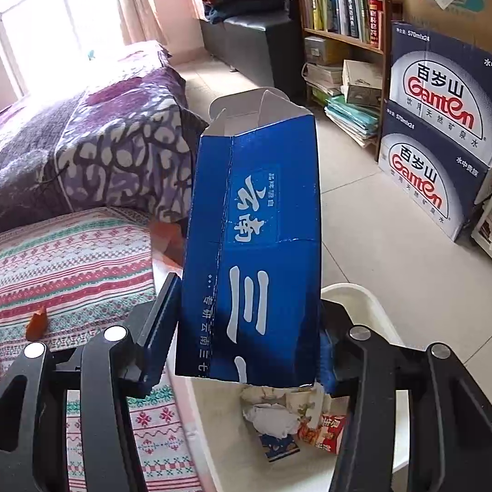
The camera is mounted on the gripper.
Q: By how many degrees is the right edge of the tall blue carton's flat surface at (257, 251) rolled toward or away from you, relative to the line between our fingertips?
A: 27° toward me.
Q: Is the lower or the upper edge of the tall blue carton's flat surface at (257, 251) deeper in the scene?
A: The upper edge.
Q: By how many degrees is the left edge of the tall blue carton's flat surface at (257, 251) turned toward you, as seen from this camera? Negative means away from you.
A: -23
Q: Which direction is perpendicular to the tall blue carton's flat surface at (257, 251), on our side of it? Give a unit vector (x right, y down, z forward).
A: (-0.42, -0.22, -0.88)
